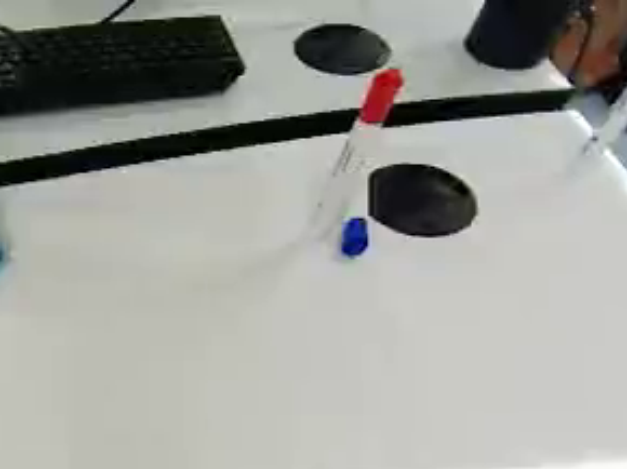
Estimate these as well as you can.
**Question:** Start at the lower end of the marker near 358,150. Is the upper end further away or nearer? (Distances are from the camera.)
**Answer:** nearer

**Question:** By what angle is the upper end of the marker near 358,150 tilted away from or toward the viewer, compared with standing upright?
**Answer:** 3° toward the viewer

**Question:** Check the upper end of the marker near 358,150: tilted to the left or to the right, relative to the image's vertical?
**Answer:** to the right

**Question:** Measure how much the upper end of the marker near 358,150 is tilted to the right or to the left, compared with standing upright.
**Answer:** 3° to the left

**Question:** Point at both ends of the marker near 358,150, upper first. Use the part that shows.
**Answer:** 392,69 and 326,223

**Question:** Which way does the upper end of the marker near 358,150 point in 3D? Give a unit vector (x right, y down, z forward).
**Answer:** [0.24, -0.74, -0.63]

